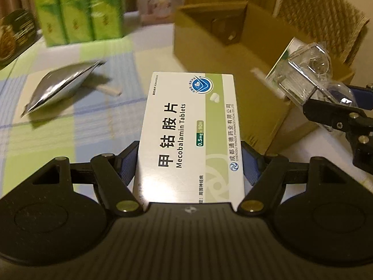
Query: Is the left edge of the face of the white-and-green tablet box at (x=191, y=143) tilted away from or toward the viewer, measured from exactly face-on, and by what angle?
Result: 1° toward the viewer.
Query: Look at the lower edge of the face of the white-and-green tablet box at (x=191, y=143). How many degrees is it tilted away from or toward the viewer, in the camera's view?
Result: 25° toward the viewer.
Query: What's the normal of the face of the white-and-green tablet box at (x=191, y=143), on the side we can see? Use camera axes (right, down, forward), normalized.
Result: x=-0.01, y=-0.44, z=-0.90
